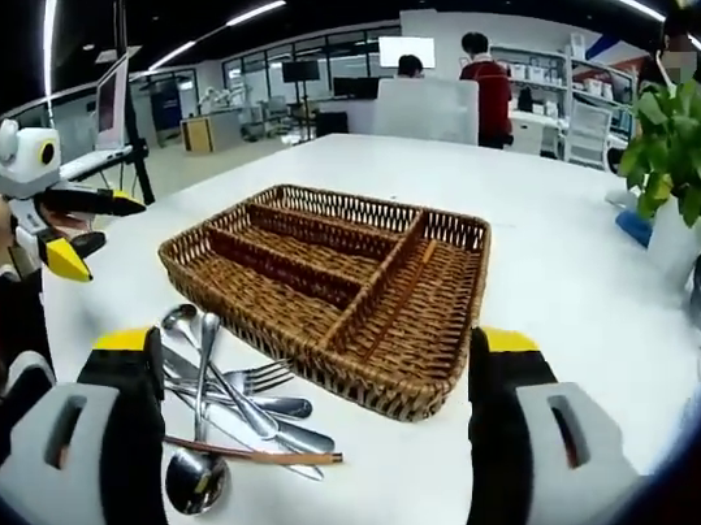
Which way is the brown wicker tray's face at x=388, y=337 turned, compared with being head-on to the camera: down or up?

Up

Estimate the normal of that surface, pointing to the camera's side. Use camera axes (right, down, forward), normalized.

[-0.03, -0.80, -0.60]

